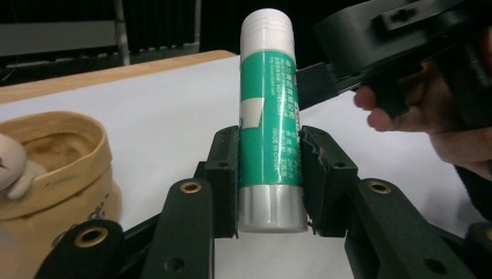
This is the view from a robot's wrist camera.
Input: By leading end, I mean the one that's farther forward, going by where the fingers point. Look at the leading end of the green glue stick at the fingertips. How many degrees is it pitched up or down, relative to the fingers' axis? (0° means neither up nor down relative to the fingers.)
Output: 56° up
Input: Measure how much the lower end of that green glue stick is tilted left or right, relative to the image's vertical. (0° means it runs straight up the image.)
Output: 1° right
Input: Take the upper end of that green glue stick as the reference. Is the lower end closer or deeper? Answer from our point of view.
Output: closer
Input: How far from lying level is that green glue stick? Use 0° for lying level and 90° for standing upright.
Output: 38°
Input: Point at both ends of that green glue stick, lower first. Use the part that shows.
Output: (268, 232) and (265, 9)
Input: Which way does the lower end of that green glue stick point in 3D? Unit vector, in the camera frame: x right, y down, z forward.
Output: [-0.01, 0.96, -0.29]
